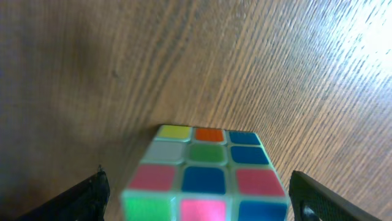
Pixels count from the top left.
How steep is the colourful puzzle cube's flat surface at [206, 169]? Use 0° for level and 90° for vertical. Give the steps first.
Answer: Normal (right, down, forward): x=0.03, y=-0.95, z=-0.32
Up: x=-0.06, y=0.31, z=-0.95
Result: 89 degrees.
